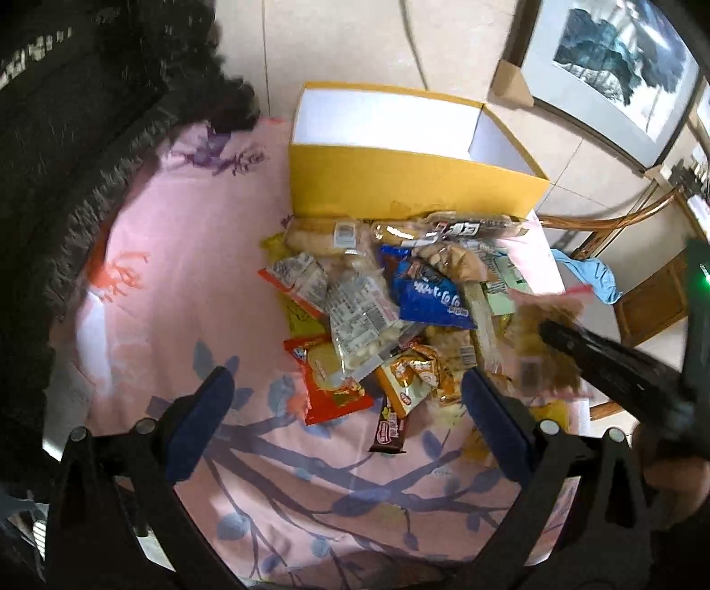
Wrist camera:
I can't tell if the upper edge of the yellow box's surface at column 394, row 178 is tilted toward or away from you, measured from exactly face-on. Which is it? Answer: Toward.
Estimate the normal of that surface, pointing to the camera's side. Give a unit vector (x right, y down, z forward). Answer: [0.04, 0.88, -0.48]
